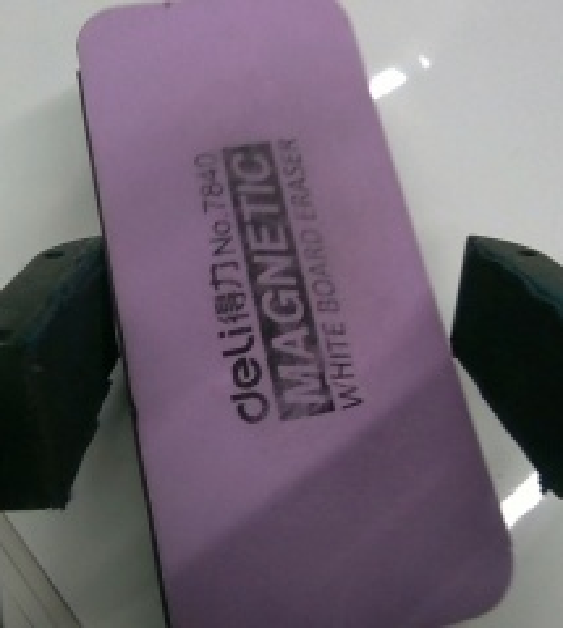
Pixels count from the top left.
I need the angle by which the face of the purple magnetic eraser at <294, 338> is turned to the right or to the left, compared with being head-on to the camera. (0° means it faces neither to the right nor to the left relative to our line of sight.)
8 deg to the right.
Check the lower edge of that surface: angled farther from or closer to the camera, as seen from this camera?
Closer to the camera.
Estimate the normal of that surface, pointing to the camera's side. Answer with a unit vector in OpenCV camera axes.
x=0.11, y=-0.24, z=-0.96
